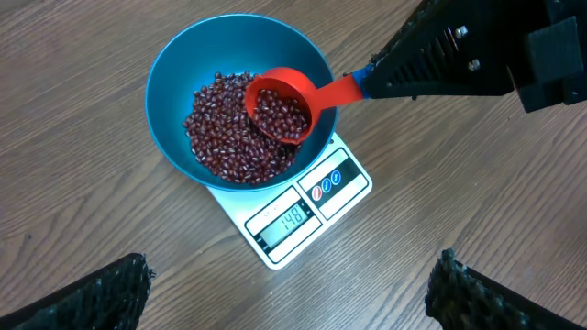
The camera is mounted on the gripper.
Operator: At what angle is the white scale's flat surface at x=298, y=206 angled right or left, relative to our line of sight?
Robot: 12 degrees right
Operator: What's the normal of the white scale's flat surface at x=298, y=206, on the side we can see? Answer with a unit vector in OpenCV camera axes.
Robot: (0.19, -0.13, -0.97)
